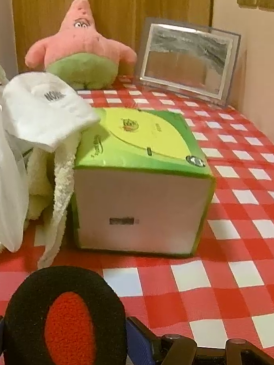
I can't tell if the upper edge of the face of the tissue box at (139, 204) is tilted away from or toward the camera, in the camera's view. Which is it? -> toward
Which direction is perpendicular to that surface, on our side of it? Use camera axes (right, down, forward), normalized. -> x=0.04, y=0.53, z=-0.85
